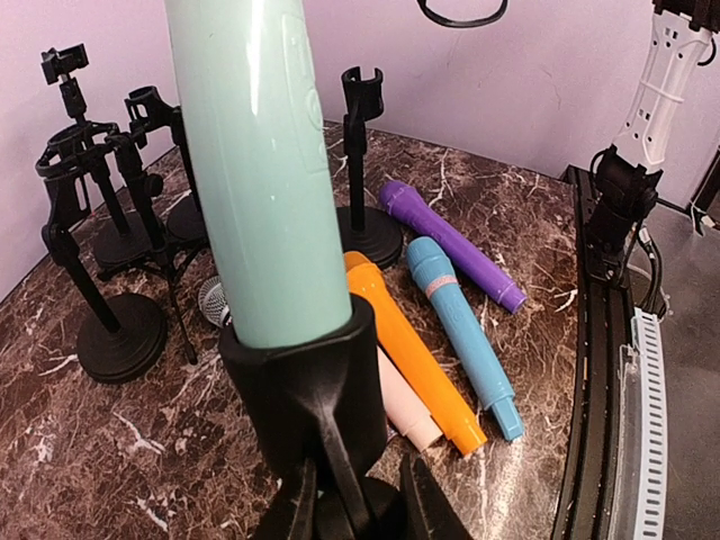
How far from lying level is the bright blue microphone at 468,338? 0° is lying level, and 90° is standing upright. 4 degrees
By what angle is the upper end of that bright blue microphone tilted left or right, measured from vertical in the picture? 27 degrees left
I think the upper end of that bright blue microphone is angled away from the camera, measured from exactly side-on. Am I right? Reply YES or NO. YES
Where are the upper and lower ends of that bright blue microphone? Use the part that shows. 415,239 and 516,438
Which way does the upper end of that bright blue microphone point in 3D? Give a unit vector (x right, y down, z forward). [-0.31, -0.75, 0.58]
